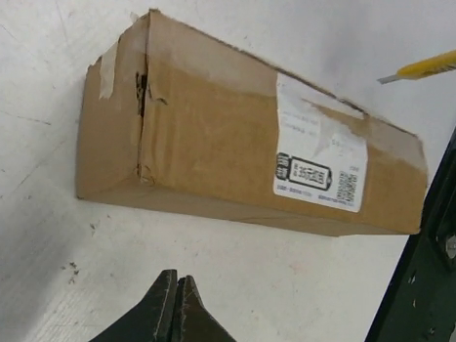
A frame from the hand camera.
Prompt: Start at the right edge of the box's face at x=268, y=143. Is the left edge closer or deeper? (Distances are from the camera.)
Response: closer

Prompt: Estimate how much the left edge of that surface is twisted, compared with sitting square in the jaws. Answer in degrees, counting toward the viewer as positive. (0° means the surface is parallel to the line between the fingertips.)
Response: 34

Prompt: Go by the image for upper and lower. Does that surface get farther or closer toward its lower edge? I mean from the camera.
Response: closer

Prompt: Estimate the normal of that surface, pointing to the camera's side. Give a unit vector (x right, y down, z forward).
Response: x=0.63, y=-0.15, z=-0.77

